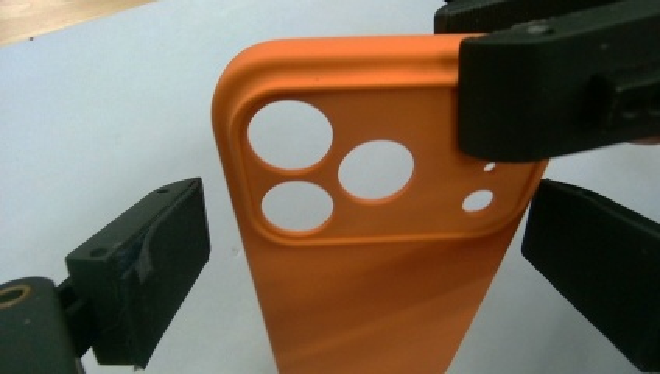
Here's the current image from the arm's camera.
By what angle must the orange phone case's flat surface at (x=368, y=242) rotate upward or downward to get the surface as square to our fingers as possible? Turn it up by 18 degrees
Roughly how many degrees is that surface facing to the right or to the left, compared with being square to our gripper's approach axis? Right by 2 degrees
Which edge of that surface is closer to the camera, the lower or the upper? Upper
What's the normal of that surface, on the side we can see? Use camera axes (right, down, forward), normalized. (0.04, 0.60, -0.80)
